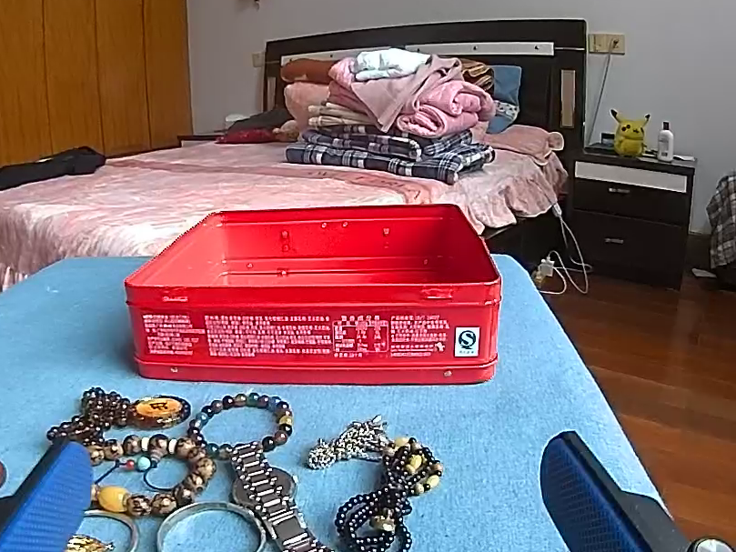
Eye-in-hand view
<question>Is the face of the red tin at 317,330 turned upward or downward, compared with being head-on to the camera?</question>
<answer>down</answer>
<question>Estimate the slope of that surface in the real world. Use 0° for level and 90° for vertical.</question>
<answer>90 degrees</answer>
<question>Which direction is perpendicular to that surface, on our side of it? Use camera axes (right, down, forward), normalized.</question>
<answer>(-0.02, 0.31, -0.95)</answer>
